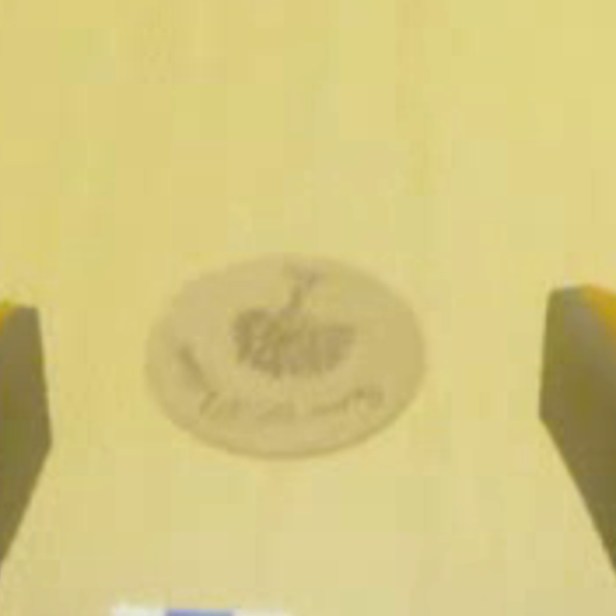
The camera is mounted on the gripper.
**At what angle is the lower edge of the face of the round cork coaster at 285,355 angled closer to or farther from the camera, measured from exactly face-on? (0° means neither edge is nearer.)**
30 deg closer to the camera

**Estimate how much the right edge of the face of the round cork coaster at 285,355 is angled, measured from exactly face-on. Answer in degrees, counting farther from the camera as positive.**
2

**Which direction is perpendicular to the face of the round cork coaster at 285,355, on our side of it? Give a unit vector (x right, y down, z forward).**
x=0.04, y=-0.53, z=-0.84

